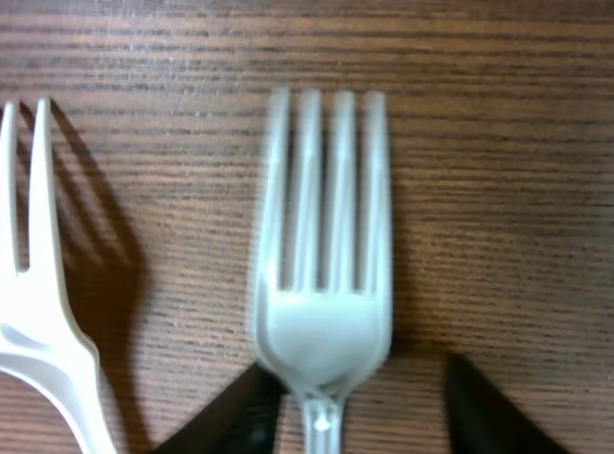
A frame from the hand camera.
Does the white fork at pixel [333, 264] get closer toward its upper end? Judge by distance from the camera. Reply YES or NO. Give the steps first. Ends: upper [360, 90]; lower [303, 452]
Axis, lower to upper (right, down, forward): (0.15, -0.98, -0.10)
Result: YES
